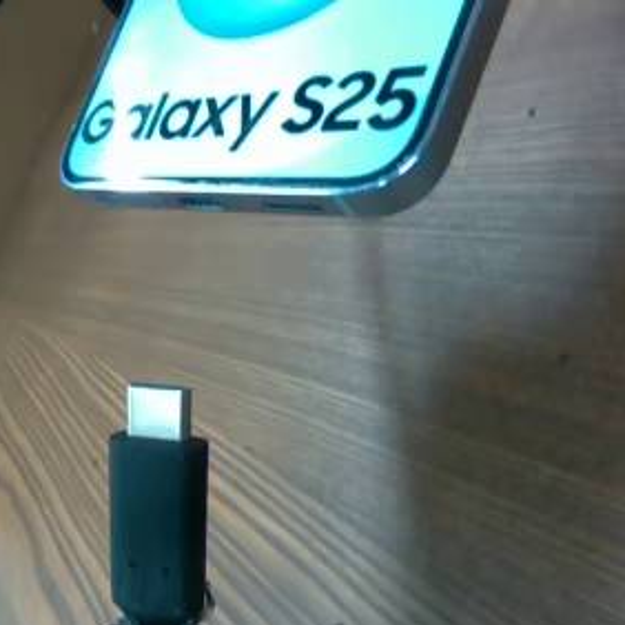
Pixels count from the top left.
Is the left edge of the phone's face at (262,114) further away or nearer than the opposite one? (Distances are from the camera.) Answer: further away
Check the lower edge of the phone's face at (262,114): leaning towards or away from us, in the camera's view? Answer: towards us
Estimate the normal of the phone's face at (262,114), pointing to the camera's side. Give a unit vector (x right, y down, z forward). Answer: [-0.47, -0.38, -0.80]
